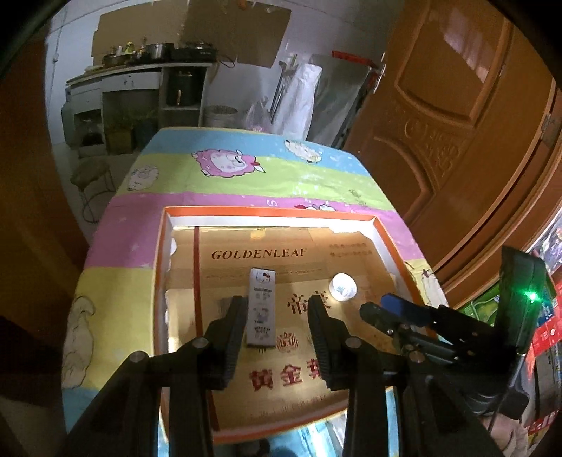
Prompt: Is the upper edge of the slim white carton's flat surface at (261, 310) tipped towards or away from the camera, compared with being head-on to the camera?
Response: Away

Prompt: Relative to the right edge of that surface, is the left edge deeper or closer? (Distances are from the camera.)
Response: Closer

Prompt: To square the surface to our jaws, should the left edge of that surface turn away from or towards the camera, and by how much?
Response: Turn it away from the camera by 16 deg

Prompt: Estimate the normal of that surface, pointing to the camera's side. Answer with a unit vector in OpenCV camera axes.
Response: x=0.29, y=-0.63, z=-0.72

